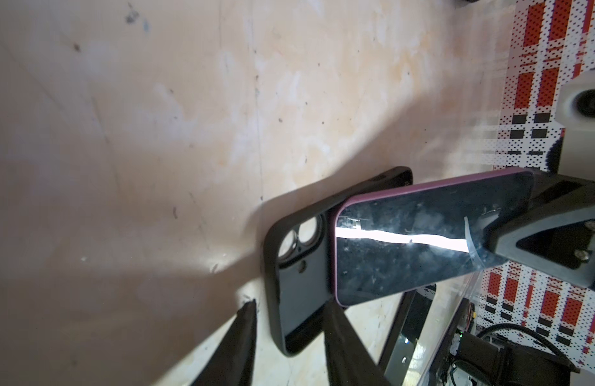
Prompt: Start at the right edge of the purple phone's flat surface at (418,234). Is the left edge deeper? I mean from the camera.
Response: no

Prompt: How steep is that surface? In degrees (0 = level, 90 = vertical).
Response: 28 deg

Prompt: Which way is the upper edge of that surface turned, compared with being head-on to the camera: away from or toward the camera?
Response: toward

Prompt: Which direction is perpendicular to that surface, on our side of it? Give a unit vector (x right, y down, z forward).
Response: (0.24, 0.28, -0.93)

